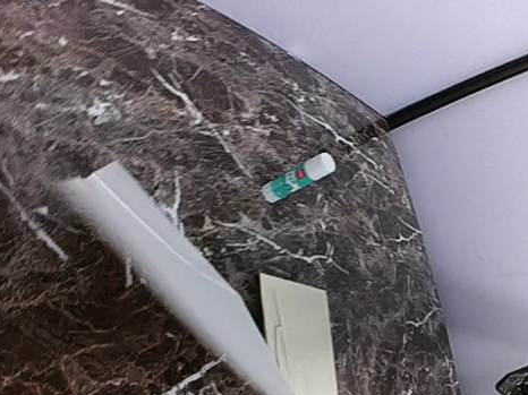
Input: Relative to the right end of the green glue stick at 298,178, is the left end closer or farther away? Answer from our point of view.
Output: farther away
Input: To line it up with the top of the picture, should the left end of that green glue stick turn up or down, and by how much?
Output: turn it 28° up
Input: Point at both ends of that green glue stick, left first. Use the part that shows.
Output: 264,197 and 333,160
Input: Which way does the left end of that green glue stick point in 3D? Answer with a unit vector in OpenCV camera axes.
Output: x=-0.71, y=0.39, z=0.59
